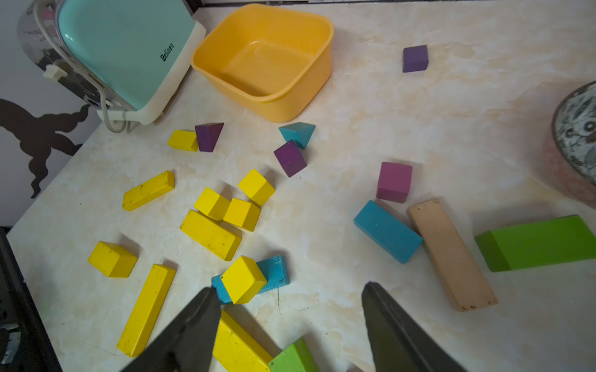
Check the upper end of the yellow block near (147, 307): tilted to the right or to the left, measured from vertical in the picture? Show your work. Ends: upper (165, 266); lower (126, 356)
Result: Right.
